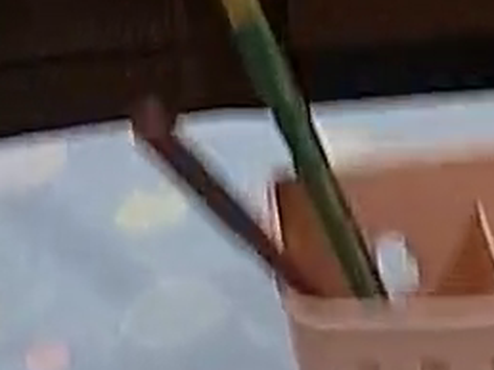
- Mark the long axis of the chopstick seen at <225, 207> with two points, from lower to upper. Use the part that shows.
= <320, 306> and <133, 108>
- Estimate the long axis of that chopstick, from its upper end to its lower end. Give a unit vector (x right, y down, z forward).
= [0.45, 0.50, 0.74]
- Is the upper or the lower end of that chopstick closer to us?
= upper
